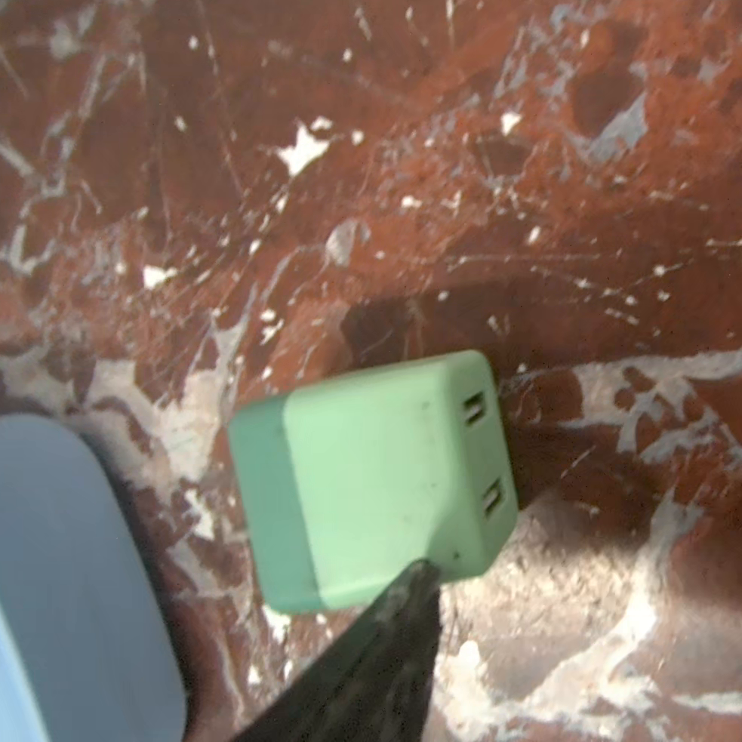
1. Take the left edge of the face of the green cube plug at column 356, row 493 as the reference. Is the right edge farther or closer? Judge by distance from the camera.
Closer
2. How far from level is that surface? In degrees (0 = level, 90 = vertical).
2 deg
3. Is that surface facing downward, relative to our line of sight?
Yep
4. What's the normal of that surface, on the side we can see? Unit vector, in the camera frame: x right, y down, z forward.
[-0.51, 0.15, -0.85]
